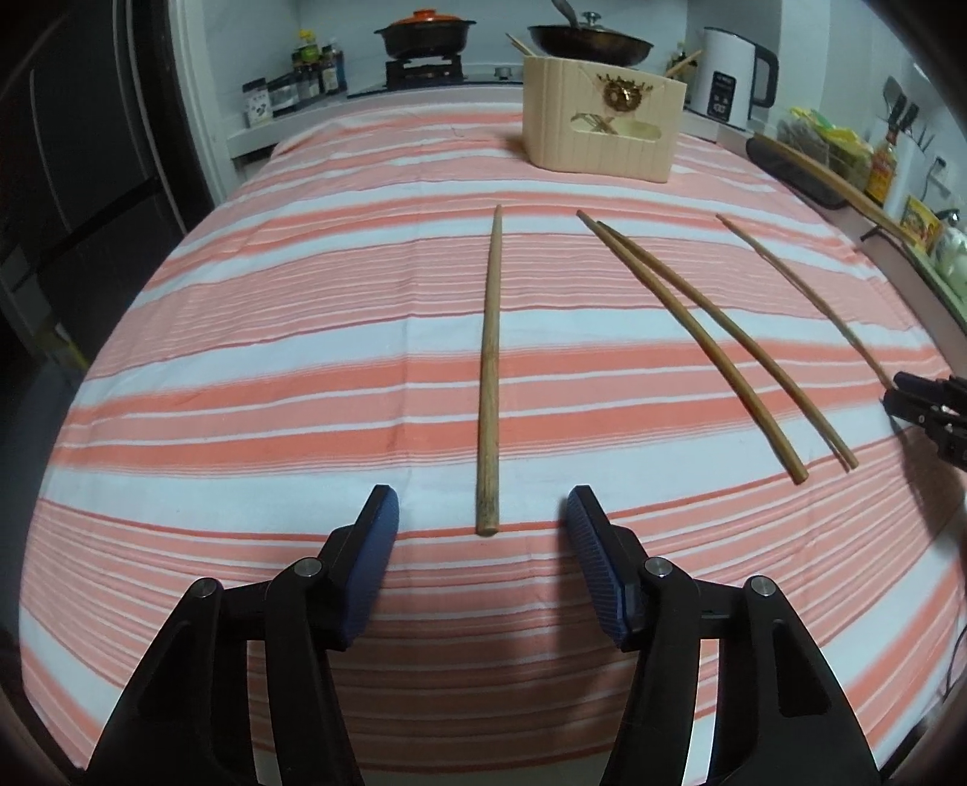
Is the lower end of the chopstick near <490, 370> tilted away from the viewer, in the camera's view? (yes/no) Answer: No.
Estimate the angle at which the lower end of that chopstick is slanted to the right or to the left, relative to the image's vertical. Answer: 2 deg left.
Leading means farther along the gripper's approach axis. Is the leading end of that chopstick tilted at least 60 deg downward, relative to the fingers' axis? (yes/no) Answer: No.
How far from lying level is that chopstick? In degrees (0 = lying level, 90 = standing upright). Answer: 1 deg.
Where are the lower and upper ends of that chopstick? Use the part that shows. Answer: <483, 536> and <495, 205>
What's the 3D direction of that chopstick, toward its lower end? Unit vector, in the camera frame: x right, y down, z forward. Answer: x=-0.04, y=0.79, z=-0.62
